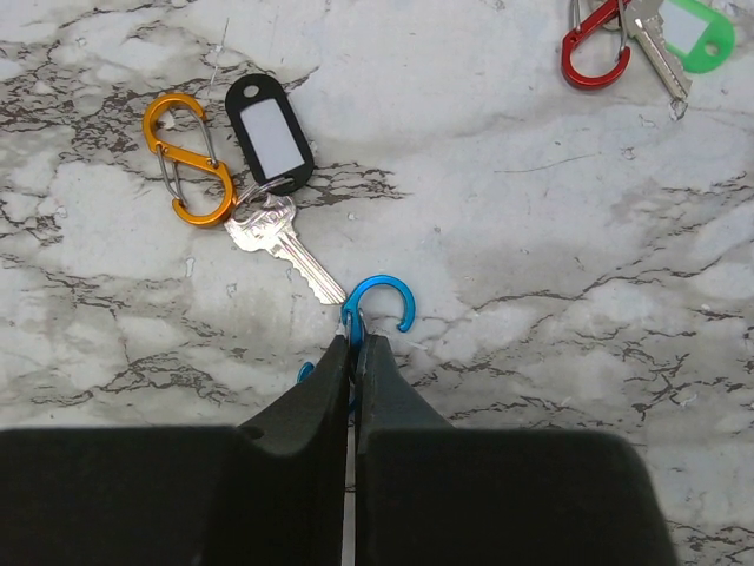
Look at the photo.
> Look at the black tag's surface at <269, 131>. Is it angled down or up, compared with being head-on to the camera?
Up.
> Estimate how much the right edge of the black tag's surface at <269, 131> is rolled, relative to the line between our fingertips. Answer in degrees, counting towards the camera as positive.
2
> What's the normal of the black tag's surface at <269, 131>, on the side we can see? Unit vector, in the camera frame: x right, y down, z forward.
(-0.04, -0.22, -0.98)
